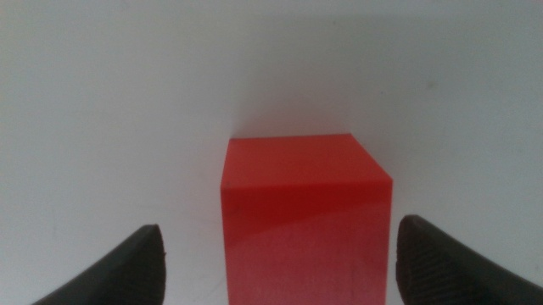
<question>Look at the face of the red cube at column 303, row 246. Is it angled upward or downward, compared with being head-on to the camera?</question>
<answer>down</answer>
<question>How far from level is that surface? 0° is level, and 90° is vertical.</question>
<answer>3°</answer>
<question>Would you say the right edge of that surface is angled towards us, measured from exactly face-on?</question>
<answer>no</answer>
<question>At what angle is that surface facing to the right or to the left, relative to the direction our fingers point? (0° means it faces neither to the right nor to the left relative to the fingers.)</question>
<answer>right by 4°</answer>
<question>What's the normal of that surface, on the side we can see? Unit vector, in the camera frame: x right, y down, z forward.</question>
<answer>x=0.08, y=0.25, z=-0.97</answer>
